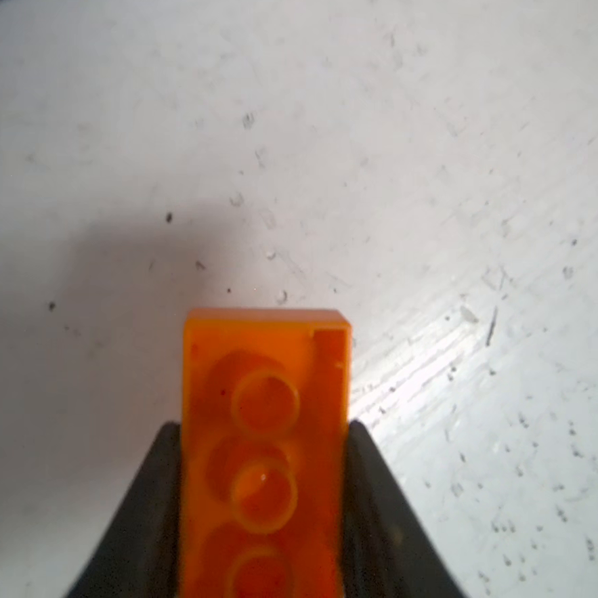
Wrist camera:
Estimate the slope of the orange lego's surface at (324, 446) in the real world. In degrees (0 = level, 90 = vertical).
7 deg

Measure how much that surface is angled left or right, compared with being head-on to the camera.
right by 11 deg

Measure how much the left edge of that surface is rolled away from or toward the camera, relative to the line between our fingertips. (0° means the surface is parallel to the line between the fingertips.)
toward the camera by 2 deg

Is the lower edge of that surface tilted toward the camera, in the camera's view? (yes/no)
no

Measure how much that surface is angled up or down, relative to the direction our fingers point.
up by 33 deg

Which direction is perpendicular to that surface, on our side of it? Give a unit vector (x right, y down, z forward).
(0.13, 0.12, -0.98)

